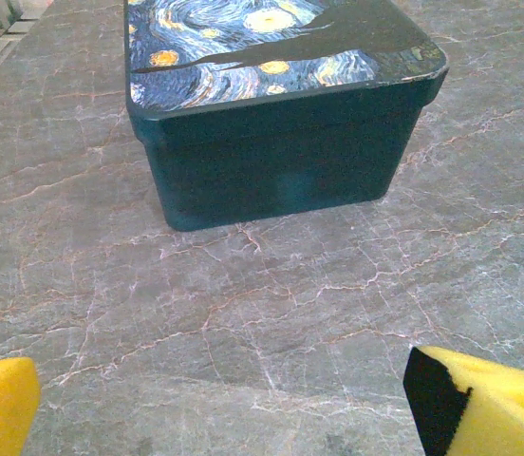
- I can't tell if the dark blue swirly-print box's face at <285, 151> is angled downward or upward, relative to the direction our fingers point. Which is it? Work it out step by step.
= Normal (right, down, forward): [0.23, 0.81, -0.54]
Fingers: [-0.10, -0.43, 0.90]
Result: down
